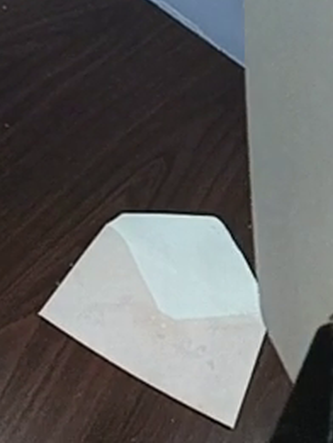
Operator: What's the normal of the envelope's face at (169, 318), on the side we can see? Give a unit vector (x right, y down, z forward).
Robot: x=0.35, y=-0.58, z=-0.74
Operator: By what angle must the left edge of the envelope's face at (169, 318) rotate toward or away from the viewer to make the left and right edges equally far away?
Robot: Turn it away from the viewer by 22 deg.
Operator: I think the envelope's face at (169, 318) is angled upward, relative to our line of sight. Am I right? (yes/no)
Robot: Yes.
